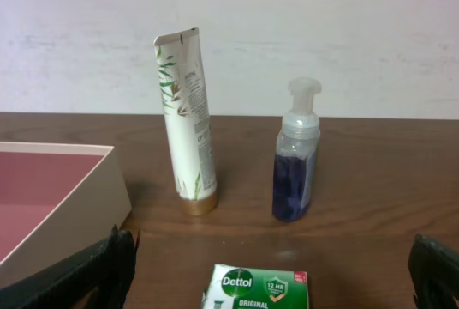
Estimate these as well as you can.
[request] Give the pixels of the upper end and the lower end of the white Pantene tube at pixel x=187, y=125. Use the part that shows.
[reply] x=175, y=29 and x=199, y=215
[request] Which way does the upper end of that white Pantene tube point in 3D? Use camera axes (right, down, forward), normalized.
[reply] (-0.05, -0.88, -0.46)
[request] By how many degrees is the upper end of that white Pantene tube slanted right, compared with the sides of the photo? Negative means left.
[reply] -7
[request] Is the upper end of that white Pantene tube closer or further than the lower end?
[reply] Closer
